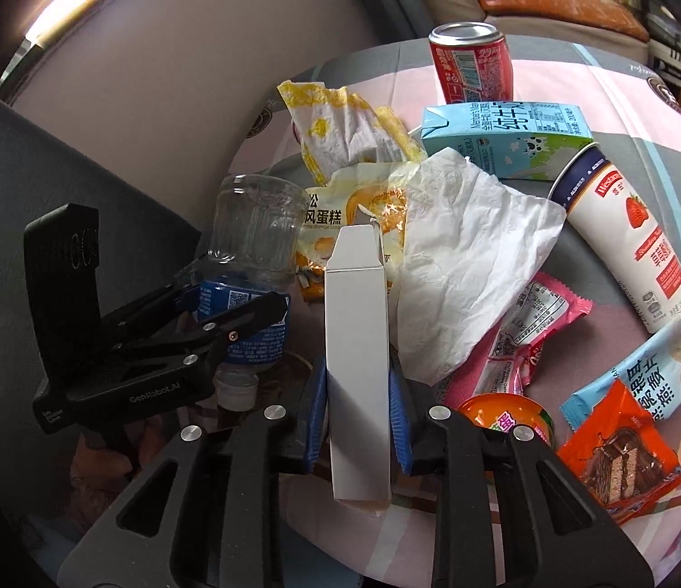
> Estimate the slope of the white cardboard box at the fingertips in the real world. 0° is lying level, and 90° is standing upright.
9 deg.
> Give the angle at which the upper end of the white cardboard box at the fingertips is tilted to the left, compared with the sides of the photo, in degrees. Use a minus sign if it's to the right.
2
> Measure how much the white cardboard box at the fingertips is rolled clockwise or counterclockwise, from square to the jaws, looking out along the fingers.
2 deg CCW.
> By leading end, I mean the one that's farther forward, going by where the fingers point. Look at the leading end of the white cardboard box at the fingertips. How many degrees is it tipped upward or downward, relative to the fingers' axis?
66 deg up.
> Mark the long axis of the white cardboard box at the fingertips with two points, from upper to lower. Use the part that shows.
x=353, y=220 and x=361, y=502
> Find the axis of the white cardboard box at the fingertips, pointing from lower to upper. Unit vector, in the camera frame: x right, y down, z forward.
x=-0.02, y=-0.99, z=0.15
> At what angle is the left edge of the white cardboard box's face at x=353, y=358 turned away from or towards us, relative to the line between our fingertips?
6 deg away.
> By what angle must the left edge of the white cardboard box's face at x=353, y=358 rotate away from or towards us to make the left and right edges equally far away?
Turn it 6 deg towards us.
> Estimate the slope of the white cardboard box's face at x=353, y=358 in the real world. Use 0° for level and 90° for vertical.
22 deg.
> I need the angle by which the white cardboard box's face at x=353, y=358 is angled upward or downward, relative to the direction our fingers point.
24 deg up.
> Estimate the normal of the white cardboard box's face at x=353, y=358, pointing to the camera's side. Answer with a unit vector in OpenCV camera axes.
x=-0.16, y=-0.14, z=-0.98
